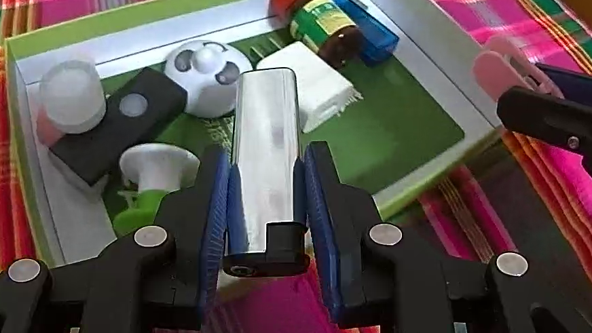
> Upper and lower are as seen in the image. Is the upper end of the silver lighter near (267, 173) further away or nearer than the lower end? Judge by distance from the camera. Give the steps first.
Ends: upper (269, 68); lower (265, 277)
Axis, lower to upper (right, down, forward): [-0.02, -0.85, 0.52]
Result: further away
